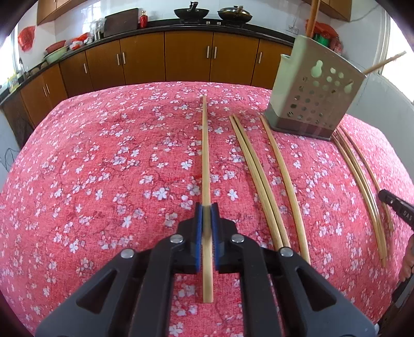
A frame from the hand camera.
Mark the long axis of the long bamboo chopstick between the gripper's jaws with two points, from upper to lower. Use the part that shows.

<204, 95> and <208, 302>

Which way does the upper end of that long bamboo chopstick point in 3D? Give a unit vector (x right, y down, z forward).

[-0.02, -0.77, 0.63]

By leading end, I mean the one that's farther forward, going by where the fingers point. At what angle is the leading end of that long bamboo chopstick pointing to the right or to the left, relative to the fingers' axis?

Left by 1 deg

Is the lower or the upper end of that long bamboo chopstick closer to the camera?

Lower

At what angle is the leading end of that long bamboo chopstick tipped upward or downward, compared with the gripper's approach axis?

Up by 36 deg

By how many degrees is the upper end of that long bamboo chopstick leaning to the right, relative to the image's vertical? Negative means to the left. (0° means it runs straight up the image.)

-1

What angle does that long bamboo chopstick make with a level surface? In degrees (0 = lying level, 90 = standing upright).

1 deg

